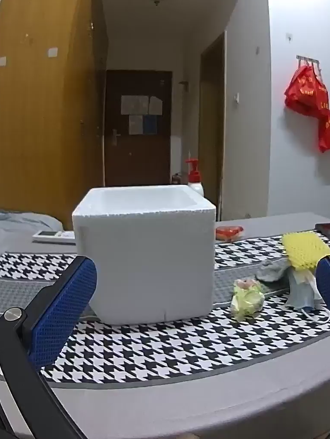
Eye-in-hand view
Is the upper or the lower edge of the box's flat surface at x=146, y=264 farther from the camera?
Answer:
The lower edge.
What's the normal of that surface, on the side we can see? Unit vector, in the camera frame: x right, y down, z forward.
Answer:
[0.14, 0.29, -0.95]
